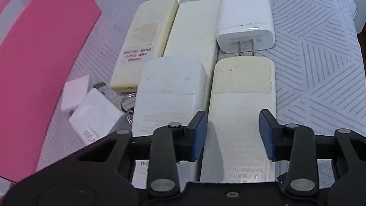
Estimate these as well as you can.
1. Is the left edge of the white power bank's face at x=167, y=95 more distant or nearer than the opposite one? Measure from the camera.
More distant.
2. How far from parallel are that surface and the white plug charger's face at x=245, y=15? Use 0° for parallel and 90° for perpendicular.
10°.
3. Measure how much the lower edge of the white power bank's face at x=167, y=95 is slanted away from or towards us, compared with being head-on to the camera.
19° towards us.
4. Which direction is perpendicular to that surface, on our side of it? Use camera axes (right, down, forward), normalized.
x=-0.32, y=-0.28, z=-0.91
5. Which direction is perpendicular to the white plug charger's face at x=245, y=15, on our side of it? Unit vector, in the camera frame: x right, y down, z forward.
x=-0.37, y=-0.42, z=-0.83
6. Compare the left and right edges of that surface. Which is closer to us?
The right edge.
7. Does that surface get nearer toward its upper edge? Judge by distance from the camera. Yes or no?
No.
